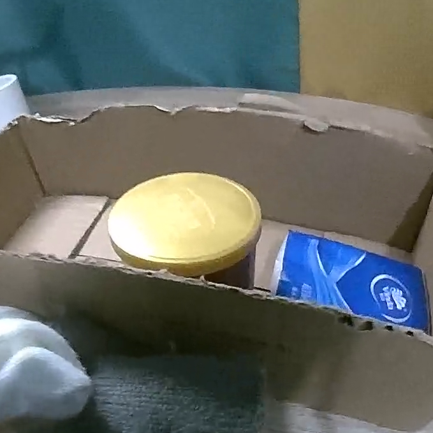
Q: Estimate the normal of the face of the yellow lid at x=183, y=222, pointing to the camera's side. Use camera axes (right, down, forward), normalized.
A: x=-0.05, y=-0.79, z=-0.62
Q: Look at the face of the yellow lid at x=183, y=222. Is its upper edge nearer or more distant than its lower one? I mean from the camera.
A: More distant.
